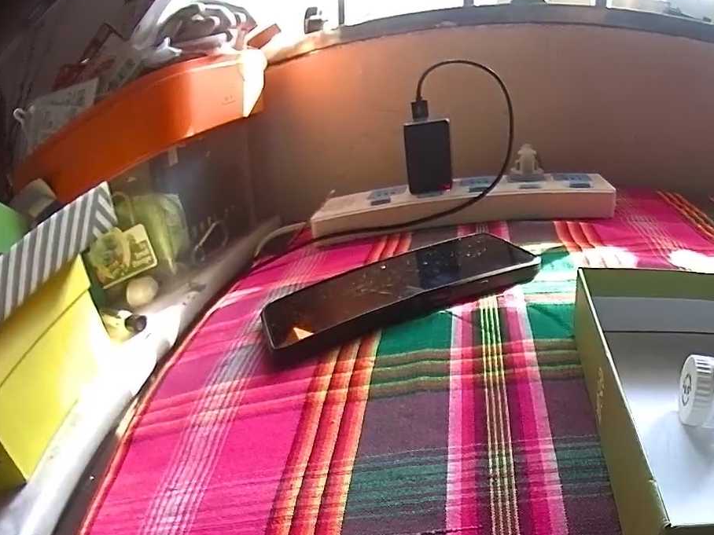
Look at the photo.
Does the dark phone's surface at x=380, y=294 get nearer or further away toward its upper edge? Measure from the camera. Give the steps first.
Normal (right, down, forward): [-0.21, -0.91, -0.35]
Result: Further away
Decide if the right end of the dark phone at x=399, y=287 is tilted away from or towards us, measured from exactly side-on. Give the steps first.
Ends: right x=538, y=251; left x=266, y=339
Axis, left to right (right, down, forward): [0.95, -0.28, 0.17]
Result: Away
